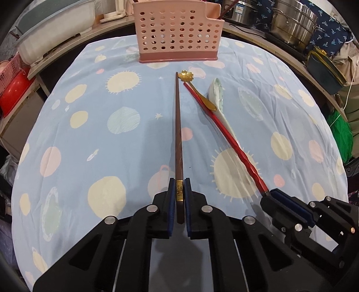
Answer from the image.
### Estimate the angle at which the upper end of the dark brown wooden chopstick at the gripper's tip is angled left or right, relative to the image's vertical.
Left by 2 degrees

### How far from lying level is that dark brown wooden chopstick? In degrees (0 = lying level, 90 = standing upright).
4 degrees

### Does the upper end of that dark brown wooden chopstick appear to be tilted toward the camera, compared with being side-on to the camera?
No

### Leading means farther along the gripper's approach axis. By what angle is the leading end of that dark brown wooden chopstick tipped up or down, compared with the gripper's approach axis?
Up by 41 degrees

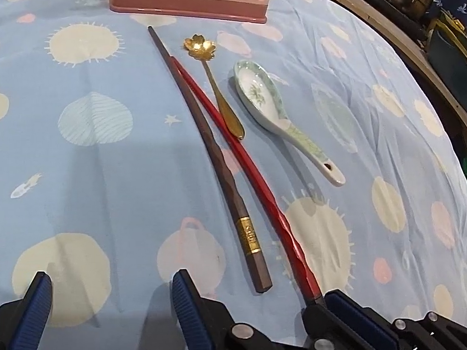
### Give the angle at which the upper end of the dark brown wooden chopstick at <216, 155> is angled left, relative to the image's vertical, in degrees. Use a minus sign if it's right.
24

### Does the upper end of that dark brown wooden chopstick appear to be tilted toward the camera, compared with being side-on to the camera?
No

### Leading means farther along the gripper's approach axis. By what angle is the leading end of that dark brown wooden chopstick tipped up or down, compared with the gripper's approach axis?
Up by 46 degrees

